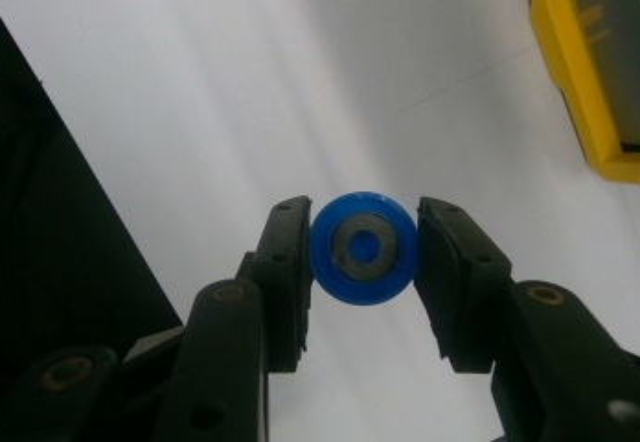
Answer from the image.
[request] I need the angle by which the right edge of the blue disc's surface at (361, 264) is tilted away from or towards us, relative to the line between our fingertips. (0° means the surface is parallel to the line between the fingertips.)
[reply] Towards by 2°
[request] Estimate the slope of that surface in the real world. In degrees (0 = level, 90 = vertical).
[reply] 9°
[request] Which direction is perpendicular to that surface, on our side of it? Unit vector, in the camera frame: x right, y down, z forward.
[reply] (-0.06, 0.05, -1.00)
